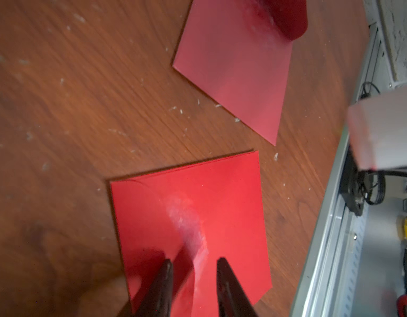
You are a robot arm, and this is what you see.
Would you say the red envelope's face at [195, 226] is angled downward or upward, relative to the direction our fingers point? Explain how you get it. Normal (right, down, forward): x=0.61, y=-0.05, z=-0.79
Fingers: x=-0.04, y=-0.43, z=0.90
Result: up
